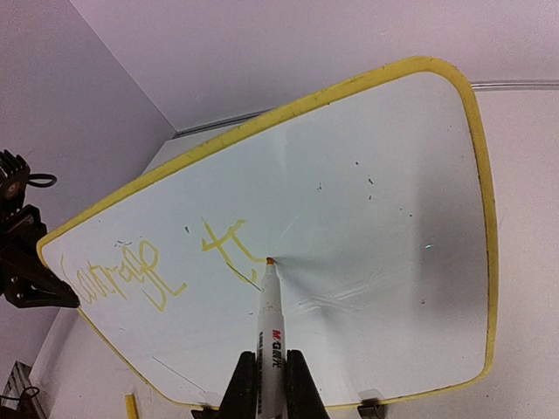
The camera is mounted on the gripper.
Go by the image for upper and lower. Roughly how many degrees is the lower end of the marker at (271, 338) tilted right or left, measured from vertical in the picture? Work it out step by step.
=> Ends: lower (272, 418); upper (270, 257)
Result: 1 deg right.
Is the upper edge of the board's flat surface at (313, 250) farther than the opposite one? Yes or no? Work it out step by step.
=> Normal (right, down, forward): x=-0.21, y=0.44, z=-0.87
Result: No.
